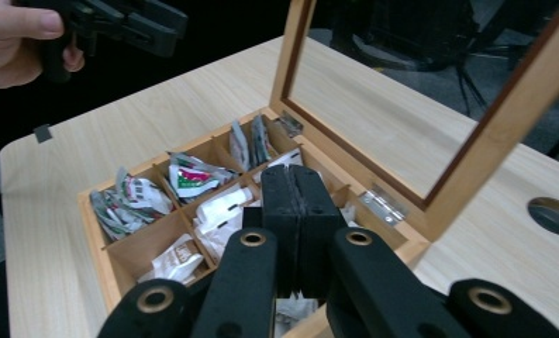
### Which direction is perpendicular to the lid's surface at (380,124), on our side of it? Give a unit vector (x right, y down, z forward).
[-0.77, 0.18, -0.61]

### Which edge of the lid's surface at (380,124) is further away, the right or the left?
Left.

